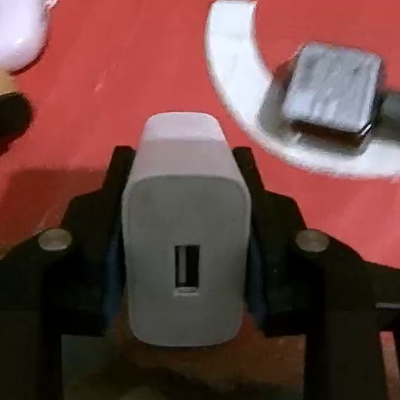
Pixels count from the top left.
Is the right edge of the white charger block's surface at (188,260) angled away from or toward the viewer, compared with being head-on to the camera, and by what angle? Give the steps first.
Normal (right, down, forward): x=-0.01, y=0.38, z=-0.93
Result: 2 degrees toward the viewer.

